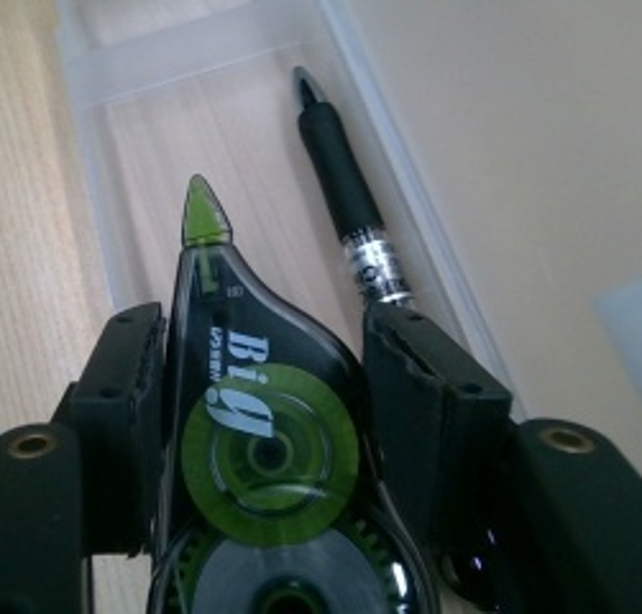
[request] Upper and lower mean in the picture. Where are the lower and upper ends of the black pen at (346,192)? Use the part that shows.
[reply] (393,312) and (298,67)
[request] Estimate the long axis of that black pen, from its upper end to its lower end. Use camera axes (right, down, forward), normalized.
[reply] x=0.31, y=0.91, z=-0.26
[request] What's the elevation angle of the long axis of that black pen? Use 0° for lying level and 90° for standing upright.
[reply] 0 deg
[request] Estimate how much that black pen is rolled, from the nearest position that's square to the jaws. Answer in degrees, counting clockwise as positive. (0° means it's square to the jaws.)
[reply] -18
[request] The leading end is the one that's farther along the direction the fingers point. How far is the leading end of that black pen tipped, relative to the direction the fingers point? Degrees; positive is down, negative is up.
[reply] -53
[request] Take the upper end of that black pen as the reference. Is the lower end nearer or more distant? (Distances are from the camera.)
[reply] Nearer
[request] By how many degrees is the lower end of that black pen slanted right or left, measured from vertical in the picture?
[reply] 21 deg right
